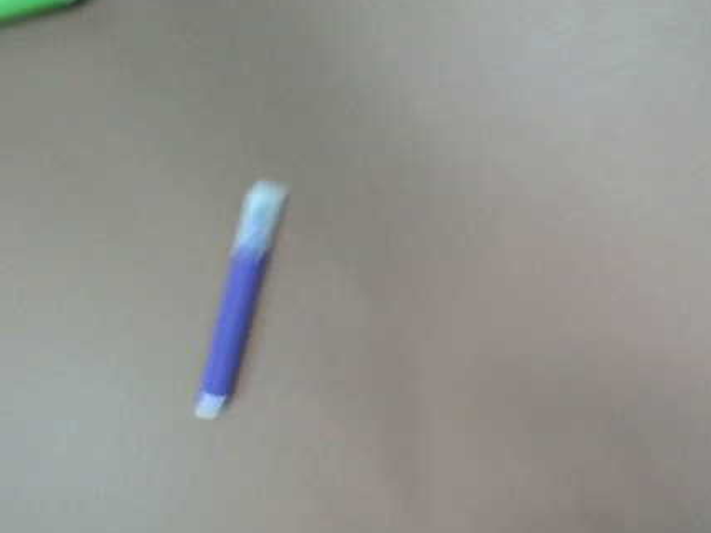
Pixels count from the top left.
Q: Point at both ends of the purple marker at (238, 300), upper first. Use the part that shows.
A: (268, 180) and (209, 420)
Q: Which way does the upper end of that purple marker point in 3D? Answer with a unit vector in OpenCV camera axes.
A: (0.29, -0.94, -0.16)
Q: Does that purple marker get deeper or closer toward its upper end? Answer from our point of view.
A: Closer.
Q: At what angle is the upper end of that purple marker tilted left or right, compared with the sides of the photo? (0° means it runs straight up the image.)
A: 14° right.
